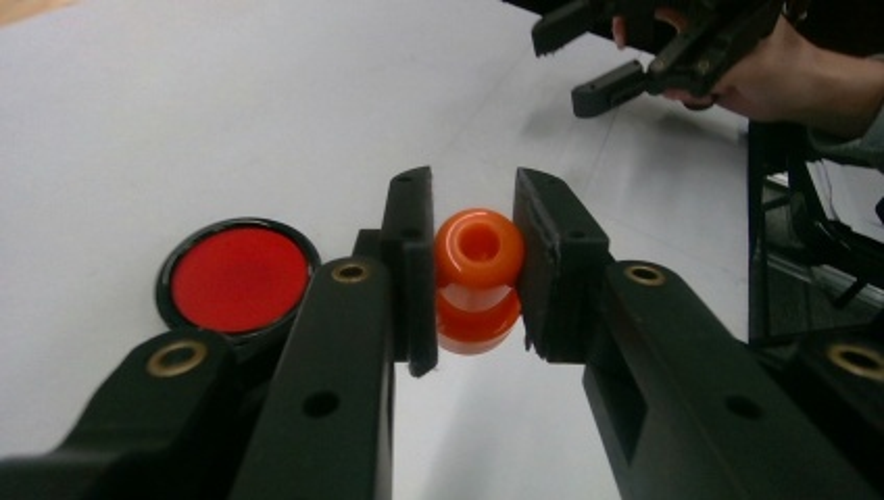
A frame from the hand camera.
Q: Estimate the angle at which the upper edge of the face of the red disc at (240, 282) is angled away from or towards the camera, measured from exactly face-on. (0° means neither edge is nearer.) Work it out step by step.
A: Normal (right, down, forward): x=0.16, y=-0.61, z=-0.77
Result: away from the camera by 34 degrees
